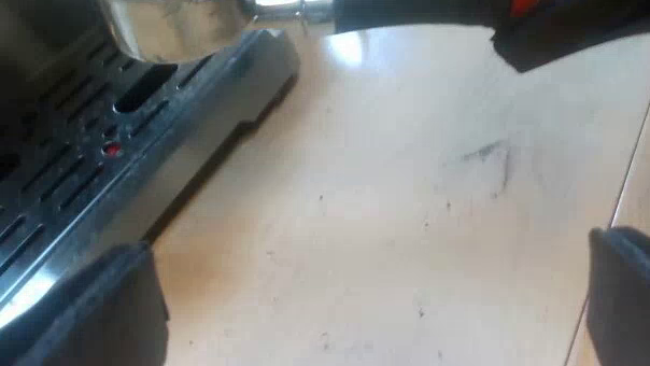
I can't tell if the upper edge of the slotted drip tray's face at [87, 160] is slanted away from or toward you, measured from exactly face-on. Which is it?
Away from me

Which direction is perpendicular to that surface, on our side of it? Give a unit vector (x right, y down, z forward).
x=-0.07, y=-0.64, z=-0.77

